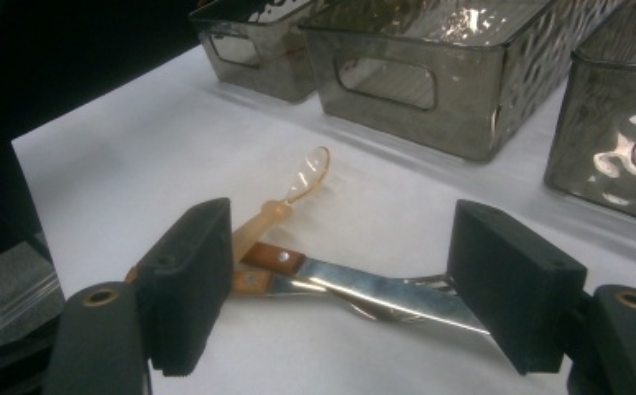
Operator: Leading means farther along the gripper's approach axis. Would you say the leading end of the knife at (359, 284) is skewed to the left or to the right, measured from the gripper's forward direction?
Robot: To the left.
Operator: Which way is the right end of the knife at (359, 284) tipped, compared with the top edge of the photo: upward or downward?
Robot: Downward.
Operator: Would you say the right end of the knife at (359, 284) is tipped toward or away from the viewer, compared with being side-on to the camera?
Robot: Toward the viewer.
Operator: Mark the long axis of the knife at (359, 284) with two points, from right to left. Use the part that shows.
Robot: (489, 320) and (245, 252)
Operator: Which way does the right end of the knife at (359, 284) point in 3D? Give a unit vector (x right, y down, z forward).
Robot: [0.90, 0.16, -0.40]
